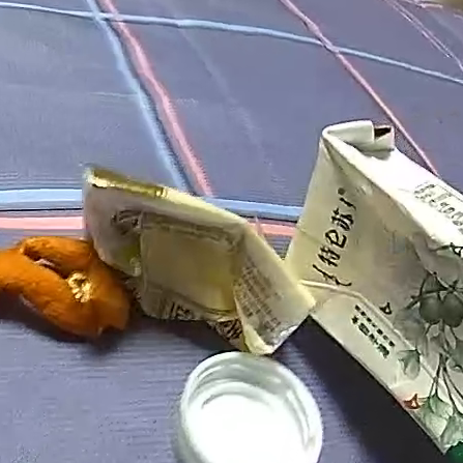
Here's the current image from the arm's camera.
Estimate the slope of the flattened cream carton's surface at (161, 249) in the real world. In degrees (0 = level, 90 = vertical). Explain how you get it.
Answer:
Normal (right, down, forward): (0.08, 0.59, -0.80)
Up: (0.32, -0.73, -0.60)
Result: 86°
